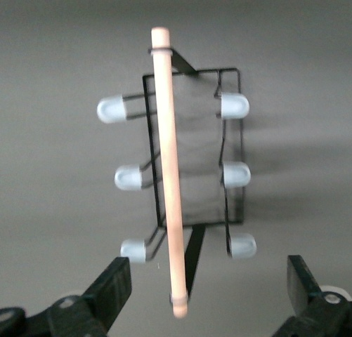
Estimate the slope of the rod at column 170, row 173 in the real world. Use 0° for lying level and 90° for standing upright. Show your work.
Ends: upper column 159, row 26; lower column 181, row 317
Axis, lower to upper (right, down, forward): [-0.07, -0.98, -0.21]
Up: [-0.19, 0.20, -0.96]
Result: 1 degree
